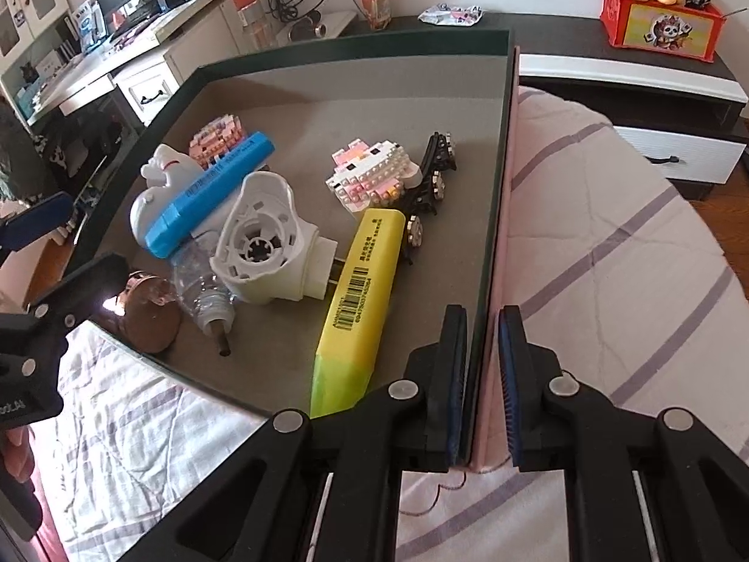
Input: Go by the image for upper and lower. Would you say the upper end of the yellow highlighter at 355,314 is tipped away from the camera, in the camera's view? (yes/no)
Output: Yes
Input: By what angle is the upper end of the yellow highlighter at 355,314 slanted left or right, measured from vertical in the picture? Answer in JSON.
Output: {"direction": "right", "degrees": 15}
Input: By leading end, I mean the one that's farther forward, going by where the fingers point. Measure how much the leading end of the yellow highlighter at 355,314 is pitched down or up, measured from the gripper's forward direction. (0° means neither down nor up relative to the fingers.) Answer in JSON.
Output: {"direction": "up", "degrees": 47}
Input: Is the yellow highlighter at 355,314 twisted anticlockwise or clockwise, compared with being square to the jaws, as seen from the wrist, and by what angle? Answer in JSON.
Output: {"direction": "clockwise", "degrees": 12}
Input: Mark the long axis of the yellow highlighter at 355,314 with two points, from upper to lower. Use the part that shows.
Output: 387,206 and 330,422
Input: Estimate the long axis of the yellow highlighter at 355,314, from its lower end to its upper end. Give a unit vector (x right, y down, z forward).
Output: x=0.26, y=-0.92, z=0.28
